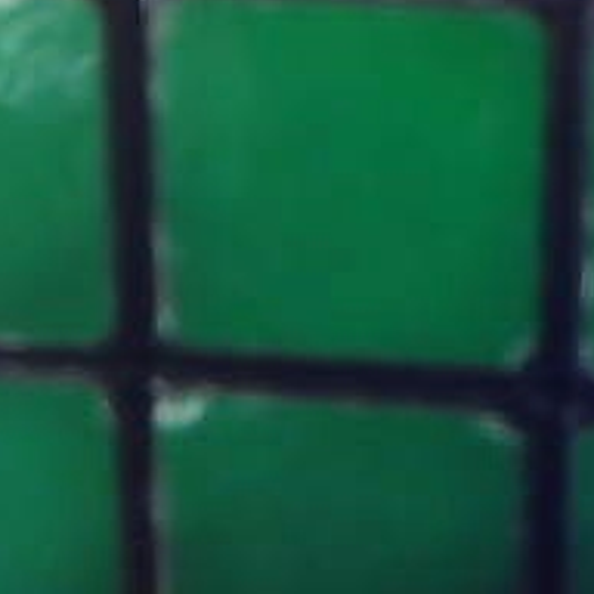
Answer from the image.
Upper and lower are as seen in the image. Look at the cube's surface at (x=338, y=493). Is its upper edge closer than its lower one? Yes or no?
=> yes
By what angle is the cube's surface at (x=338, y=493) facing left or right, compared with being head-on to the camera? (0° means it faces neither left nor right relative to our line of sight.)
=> left by 13°
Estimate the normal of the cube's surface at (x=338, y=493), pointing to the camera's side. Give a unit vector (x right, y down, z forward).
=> x=-0.21, y=0.51, z=-0.83
